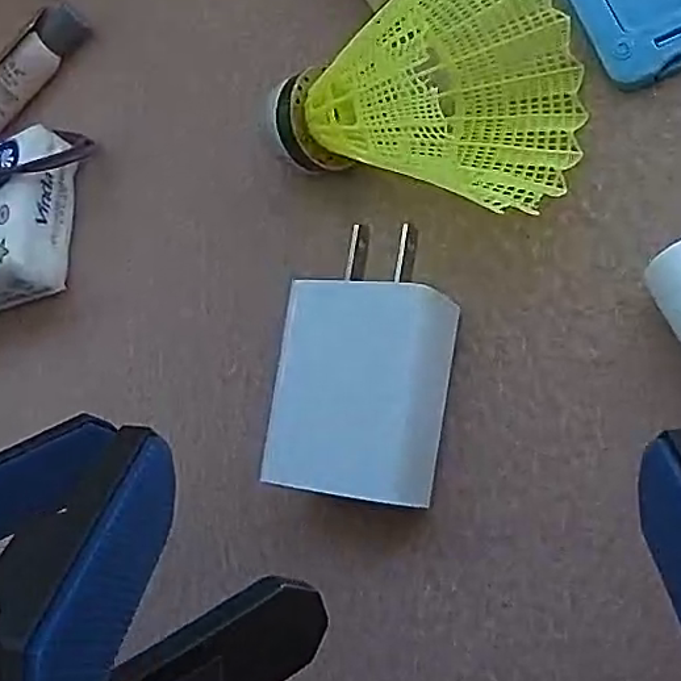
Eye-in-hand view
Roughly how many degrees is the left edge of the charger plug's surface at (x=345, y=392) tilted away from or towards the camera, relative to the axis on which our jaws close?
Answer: 25 degrees away from the camera
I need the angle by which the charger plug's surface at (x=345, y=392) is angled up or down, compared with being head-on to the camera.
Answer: 10 degrees up
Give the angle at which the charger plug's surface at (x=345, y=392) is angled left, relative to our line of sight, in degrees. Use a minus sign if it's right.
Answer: 29
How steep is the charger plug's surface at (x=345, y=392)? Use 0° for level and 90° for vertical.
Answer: 2 degrees
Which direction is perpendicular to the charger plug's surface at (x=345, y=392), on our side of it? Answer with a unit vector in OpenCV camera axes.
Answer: [-0.48, -0.22, -0.85]
